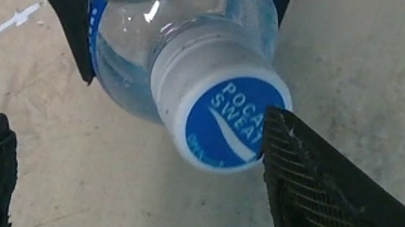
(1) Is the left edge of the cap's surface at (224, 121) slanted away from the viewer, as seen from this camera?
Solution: no
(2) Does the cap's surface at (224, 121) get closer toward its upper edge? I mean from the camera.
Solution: yes
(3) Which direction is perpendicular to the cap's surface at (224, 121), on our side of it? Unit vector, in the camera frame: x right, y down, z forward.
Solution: x=0.28, y=0.53, z=-0.80
